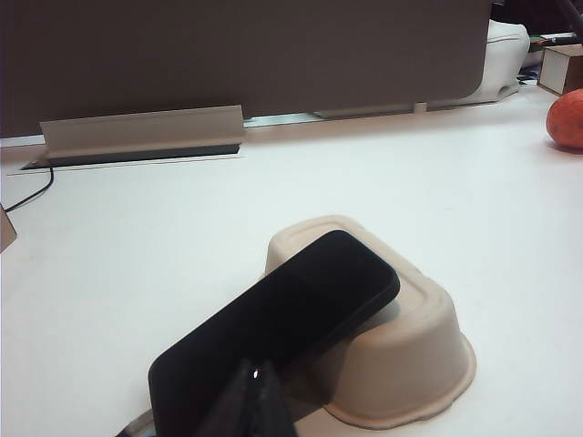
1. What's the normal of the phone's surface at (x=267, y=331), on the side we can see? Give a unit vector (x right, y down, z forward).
x=-0.38, y=-0.68, z=-0.62
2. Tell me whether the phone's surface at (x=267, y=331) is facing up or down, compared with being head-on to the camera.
up
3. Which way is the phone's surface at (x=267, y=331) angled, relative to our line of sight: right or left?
left
